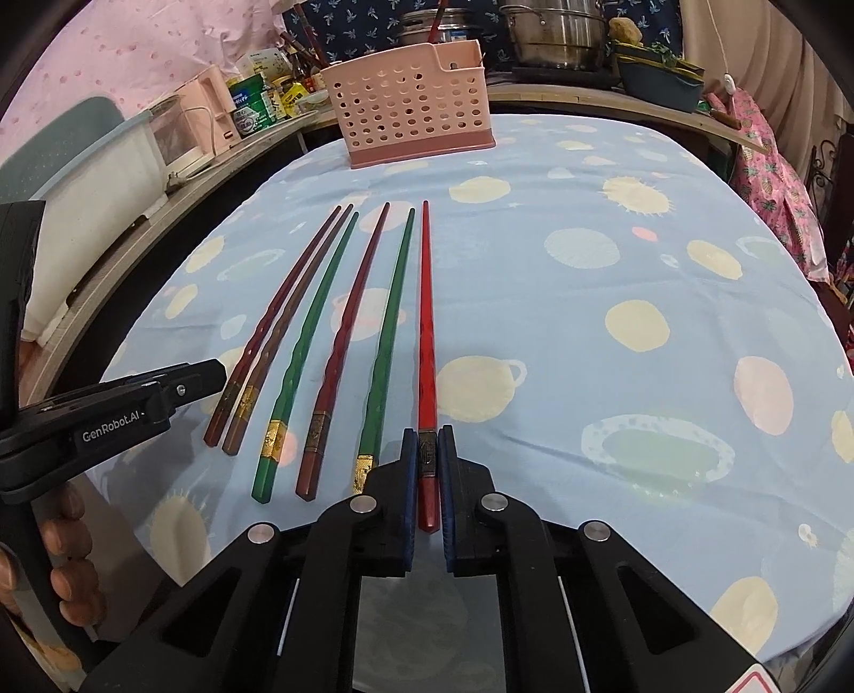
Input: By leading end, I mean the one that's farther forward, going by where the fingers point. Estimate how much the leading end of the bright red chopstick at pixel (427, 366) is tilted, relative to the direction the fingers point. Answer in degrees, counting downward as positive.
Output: -36
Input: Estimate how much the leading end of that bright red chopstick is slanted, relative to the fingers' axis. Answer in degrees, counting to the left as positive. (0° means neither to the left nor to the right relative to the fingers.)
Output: 1
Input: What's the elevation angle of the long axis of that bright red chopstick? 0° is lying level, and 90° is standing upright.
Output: 2 deg
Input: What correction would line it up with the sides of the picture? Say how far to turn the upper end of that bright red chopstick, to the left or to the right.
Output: turn it 1 deg right
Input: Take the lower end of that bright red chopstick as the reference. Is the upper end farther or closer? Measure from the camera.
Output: farther
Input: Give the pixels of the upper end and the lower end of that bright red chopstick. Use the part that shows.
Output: (425, 200) and (430, 532)
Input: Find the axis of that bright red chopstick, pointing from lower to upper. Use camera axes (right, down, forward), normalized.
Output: (-0.01, -0.75, 0.66)
